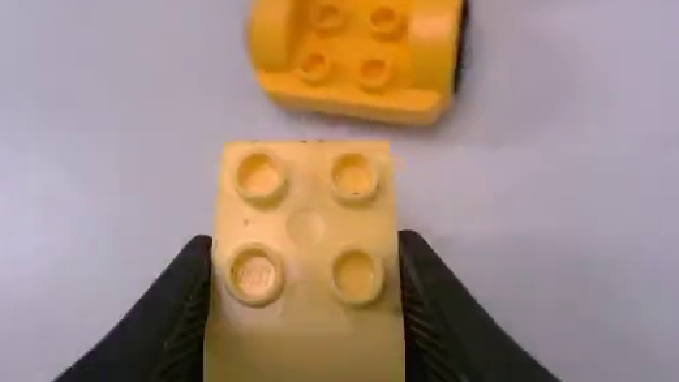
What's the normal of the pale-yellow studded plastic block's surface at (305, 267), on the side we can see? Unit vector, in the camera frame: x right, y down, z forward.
[0.02, -0.23, -0.97]
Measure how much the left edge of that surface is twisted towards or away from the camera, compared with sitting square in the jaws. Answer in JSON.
{"direction": "away", "degrees": 1}
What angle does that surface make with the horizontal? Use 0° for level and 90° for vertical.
11 degrees
